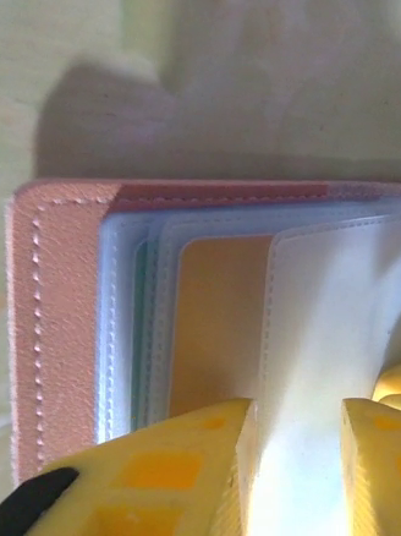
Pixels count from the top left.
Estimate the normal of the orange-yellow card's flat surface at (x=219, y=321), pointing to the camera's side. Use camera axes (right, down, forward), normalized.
[0.41, 0.34, -0.85]
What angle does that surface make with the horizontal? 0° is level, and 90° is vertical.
1°.
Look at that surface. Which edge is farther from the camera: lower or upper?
The lower edge.
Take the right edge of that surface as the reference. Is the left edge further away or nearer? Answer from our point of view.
Nearer.
